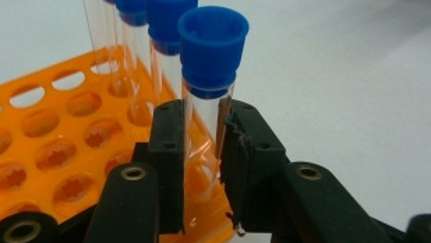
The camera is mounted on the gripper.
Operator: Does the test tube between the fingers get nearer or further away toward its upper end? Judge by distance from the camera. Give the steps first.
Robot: Ends: upper (215, 7); lower (198, 202)
Axis, lower to upper (right, down, forward): x=0.09, y=-0.72, z=-0.69
Result: nearer
